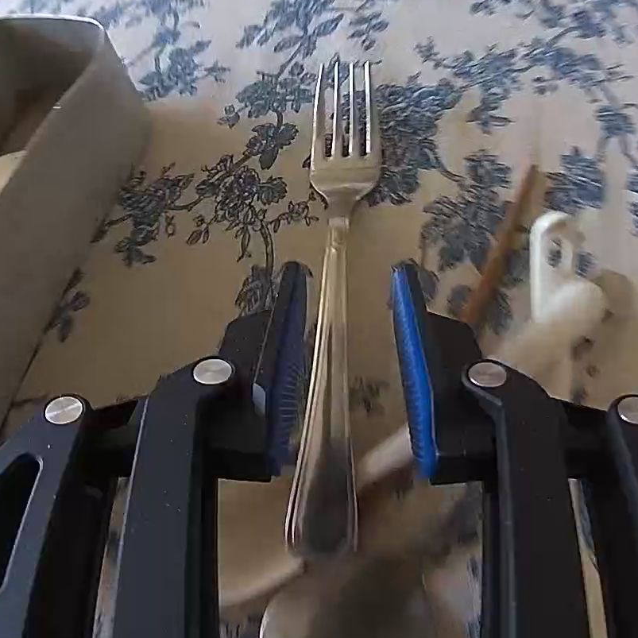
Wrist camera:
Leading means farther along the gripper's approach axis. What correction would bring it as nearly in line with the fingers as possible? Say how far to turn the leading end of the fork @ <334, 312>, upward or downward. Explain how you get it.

Ends: upper <355, 61>; lower <315, 559>
Axis, lower to upper (right, down, forward): (0.09, -0.94, 0.33)
Fingers: (0.05, -0.55, 0.83)
Result: turn it 37° downward

